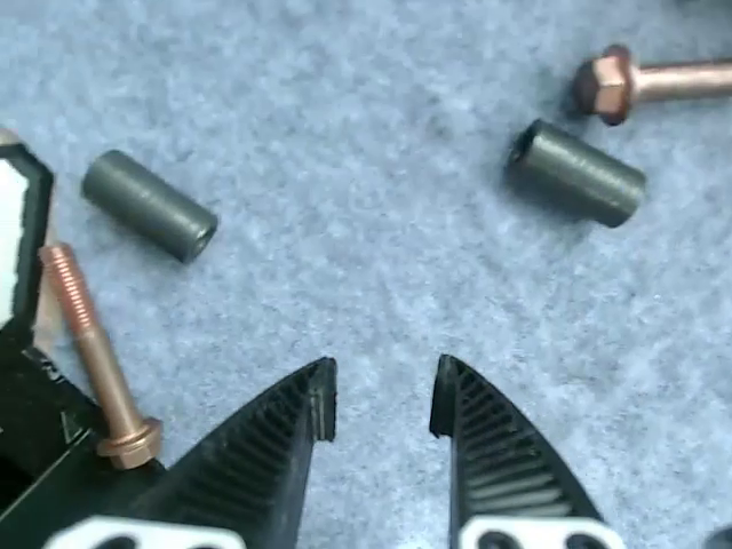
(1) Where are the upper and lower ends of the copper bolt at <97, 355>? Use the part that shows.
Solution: <53, 244> and <140, 465>
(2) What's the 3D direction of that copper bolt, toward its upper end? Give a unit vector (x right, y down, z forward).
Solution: [-0.27, -0.95, -0.17]
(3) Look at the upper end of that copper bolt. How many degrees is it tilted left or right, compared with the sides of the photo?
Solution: left by 22°
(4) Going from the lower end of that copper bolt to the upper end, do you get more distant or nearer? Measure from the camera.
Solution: nearer
